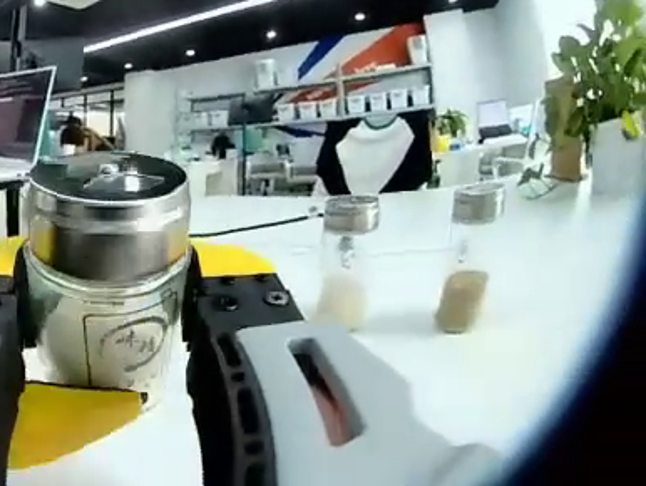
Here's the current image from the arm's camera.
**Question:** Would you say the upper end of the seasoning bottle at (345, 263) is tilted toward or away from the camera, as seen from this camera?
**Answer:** Toward

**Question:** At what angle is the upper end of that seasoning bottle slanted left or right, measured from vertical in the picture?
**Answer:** Right by 4°

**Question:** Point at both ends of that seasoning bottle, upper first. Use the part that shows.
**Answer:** (348, 195) and (337, 331)

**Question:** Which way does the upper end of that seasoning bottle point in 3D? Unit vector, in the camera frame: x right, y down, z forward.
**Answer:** x=-0.02, y=-0.97, z=-0.25

